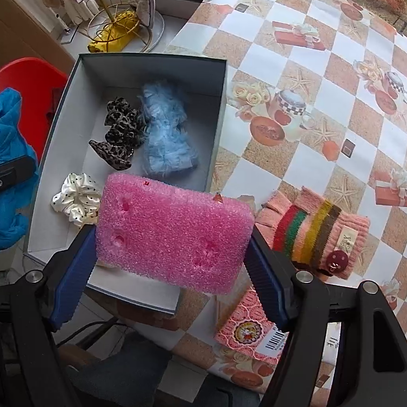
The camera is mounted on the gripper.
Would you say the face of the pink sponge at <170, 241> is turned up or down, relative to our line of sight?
down

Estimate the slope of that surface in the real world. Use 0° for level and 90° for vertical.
12 degrees

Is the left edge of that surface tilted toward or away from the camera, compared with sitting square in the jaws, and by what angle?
away from the camera by 8 degrees

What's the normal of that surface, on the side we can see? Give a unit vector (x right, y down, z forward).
x=0.00, y=0.18, z=-0.98

